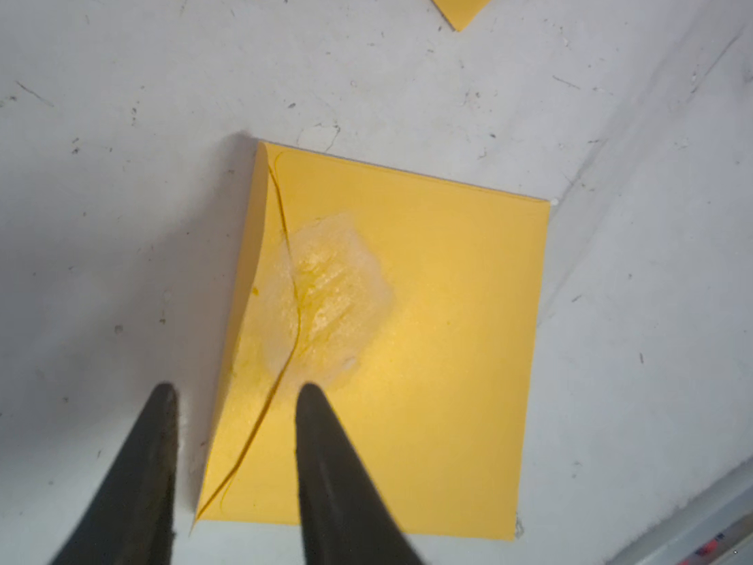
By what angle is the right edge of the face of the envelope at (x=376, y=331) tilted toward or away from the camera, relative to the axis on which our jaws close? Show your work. Normal (right, down, forward): [0.44, 0.21, -0.87]
Line between the fingertips: [0.96, -0.04, 0.27]
Result: away by 11°
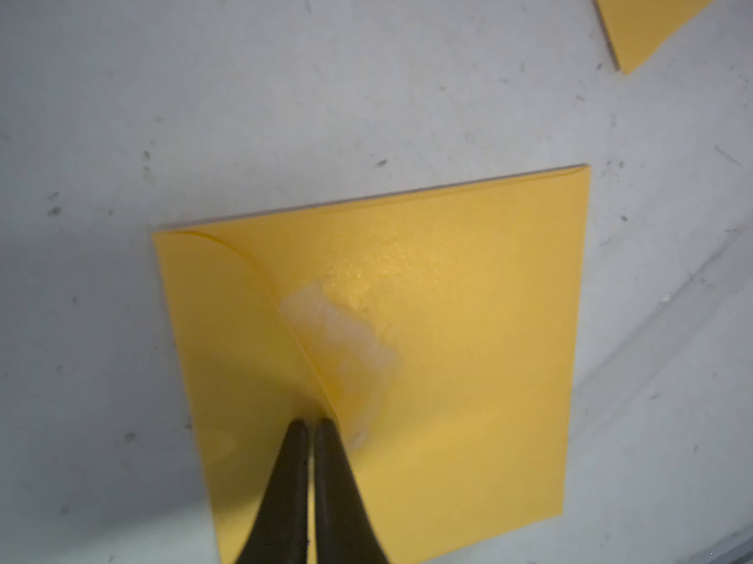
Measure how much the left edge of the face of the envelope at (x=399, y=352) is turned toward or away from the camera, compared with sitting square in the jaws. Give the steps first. Normal (right, down, forward): [0.34, 0.36, -0.87]
Line between the fingertips: [0.99, -0.01, 0.16]
Result: toward by 11°
